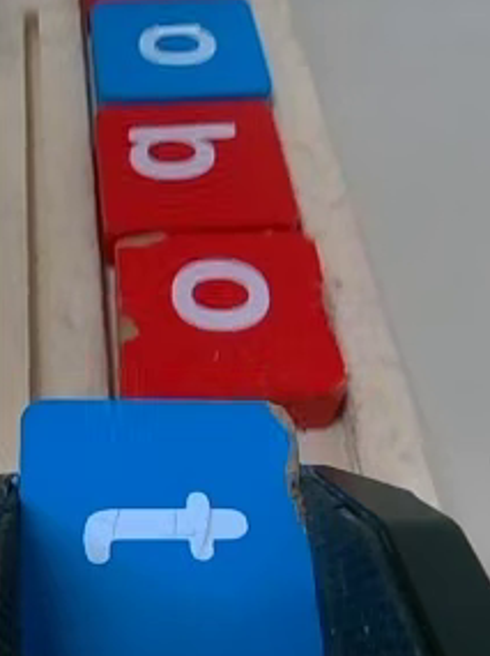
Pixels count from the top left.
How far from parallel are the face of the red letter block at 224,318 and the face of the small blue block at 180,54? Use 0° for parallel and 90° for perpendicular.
1 degree
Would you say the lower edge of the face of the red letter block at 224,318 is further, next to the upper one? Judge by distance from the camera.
no
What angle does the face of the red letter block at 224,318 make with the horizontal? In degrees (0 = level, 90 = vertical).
1 degree
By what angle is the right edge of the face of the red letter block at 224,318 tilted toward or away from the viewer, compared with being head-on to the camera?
away by 6 degrees
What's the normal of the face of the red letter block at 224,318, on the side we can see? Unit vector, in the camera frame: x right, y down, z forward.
x=0.09, y=-0.64, z=-0.76
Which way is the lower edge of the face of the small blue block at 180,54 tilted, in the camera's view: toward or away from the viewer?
toward
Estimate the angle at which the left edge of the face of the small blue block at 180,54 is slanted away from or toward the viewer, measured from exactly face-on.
toward by 3 degrees
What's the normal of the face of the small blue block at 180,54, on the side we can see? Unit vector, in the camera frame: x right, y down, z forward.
x=0.10, y=-0.63, z=-0.77
